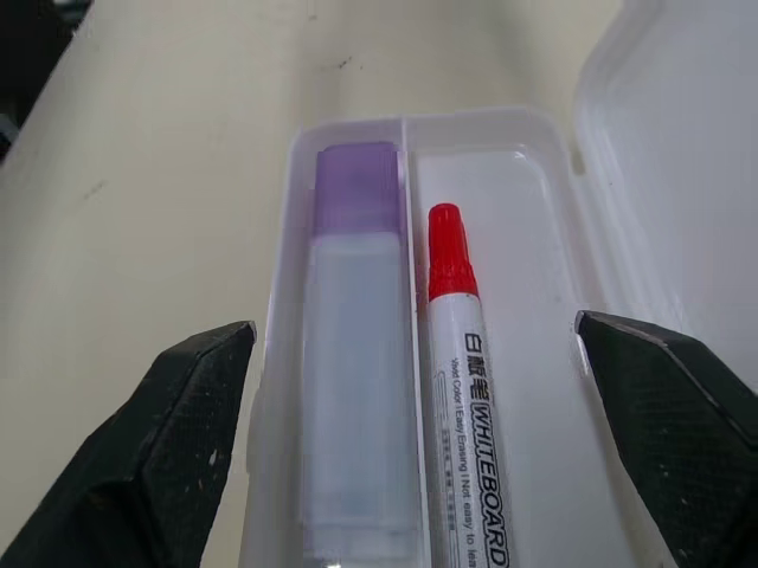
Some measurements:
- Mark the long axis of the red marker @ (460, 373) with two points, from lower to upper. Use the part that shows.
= (481, 567) and (442, 204)
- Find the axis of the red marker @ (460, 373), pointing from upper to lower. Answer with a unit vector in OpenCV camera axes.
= [0.02, 0.88, -0.47]
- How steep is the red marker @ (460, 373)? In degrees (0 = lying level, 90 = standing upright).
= 2°
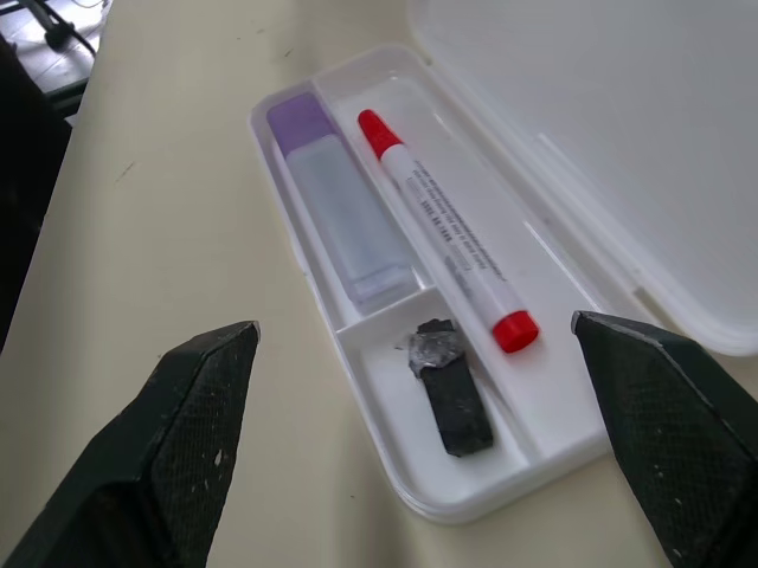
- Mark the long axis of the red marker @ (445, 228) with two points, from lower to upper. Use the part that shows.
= (525, 346) and (363, 111)
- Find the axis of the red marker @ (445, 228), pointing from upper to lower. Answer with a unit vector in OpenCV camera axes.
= [0.40, 0.75, -0.53]
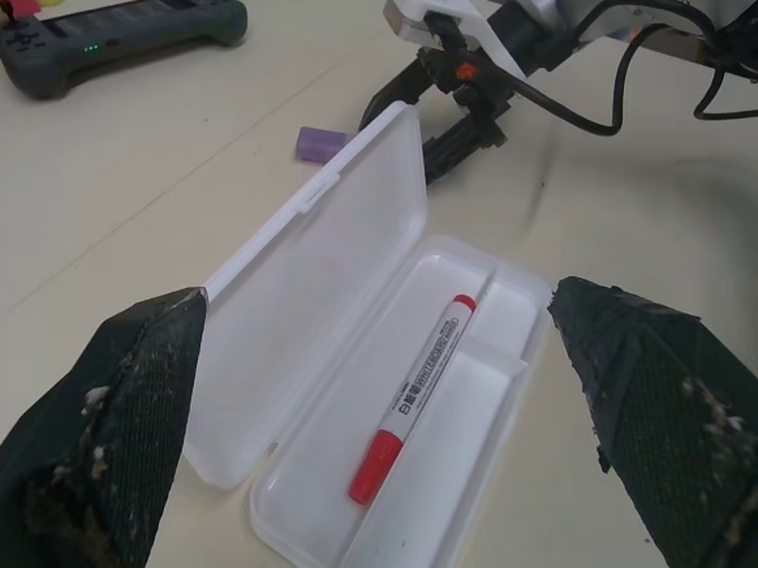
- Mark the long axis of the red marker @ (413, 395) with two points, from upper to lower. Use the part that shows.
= (466, 295) and (356, 502)
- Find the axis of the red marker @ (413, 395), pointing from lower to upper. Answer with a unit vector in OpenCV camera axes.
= [0.45, -0.65, 0.61]
